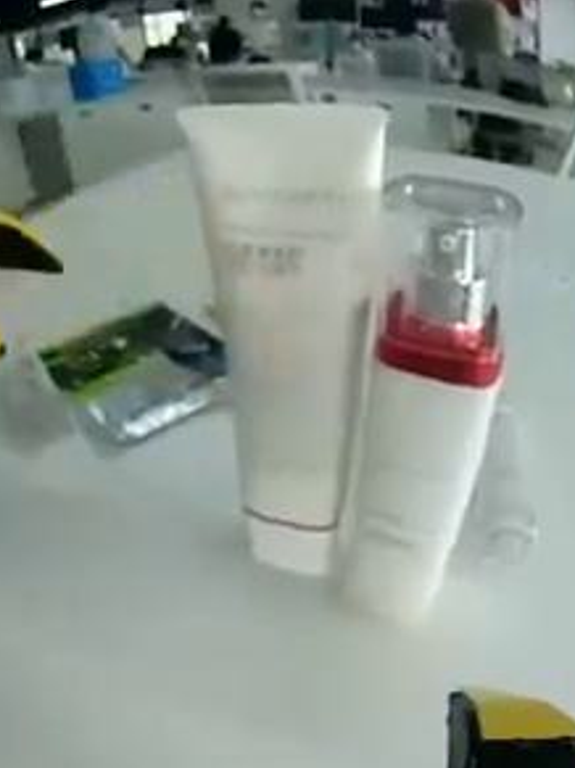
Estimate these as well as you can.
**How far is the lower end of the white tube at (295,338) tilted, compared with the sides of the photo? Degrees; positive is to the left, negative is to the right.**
-3

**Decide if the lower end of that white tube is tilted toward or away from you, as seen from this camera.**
Away from me.

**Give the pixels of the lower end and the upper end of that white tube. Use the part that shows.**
(296,576) and (274,102)

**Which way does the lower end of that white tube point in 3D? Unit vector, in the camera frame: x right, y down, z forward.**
x=0.03, y=0.87, z=0.49

